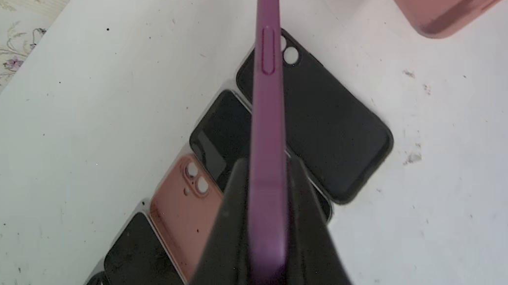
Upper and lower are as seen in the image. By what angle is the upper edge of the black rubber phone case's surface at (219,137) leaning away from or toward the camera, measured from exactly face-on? Toward by 6 degrees.
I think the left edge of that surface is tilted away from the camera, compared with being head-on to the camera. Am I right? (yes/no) Yes.
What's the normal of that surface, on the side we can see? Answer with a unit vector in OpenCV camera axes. x=-0.41, y=0.11, z=-0.91
